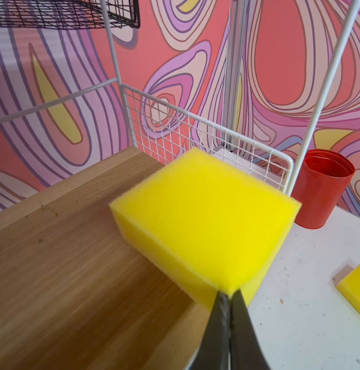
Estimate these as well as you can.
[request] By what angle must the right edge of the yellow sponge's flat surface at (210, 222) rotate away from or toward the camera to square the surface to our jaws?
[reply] turn it toward the camera by 2 deg
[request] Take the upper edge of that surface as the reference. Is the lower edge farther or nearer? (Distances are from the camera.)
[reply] nearer
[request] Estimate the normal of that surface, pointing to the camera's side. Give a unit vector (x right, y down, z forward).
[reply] x=-0.11, y=-0.74, z=-0.67
